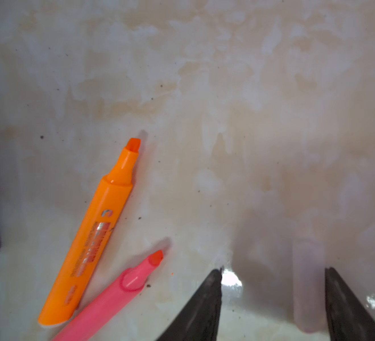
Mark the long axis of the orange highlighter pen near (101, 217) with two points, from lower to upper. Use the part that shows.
(50, 326) and (139, 139)

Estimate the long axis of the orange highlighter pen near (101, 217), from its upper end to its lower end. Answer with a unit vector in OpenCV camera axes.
[-0.43, 0.87, 0.26]

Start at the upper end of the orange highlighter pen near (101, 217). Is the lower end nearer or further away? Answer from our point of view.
Further away

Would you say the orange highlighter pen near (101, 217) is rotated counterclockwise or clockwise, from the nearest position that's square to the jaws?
Clockwise

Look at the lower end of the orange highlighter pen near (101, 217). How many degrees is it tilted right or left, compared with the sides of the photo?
Left by 25°

